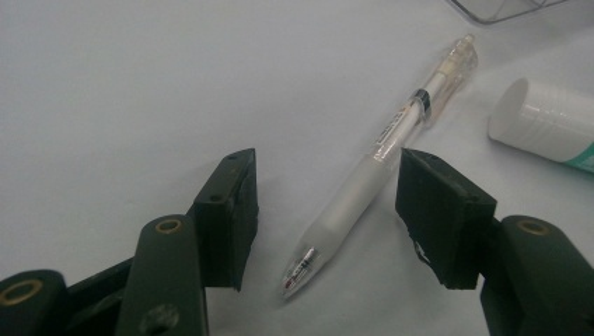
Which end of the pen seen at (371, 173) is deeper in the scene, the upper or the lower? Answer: Upper.
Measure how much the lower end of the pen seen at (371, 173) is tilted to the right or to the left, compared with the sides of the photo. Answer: 38° left.
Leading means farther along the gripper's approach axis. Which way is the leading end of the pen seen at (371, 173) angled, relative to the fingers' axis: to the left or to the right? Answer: Right.
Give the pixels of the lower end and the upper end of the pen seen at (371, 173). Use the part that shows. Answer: (279, 292) and (475, 38)
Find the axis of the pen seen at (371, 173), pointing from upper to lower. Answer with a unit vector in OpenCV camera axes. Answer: (-0.62, 0.66, -0.43)
